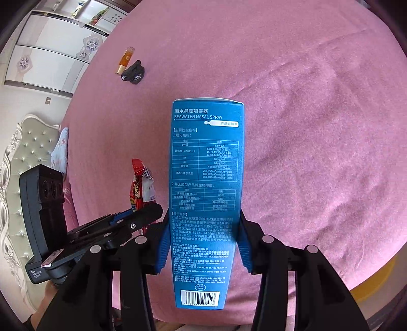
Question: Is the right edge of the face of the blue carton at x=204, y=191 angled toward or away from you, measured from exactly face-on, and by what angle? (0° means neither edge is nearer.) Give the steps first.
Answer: Normal (right, down, forward): x=-0.07, y=0.03, z=-1.00
Result: 4° toward.

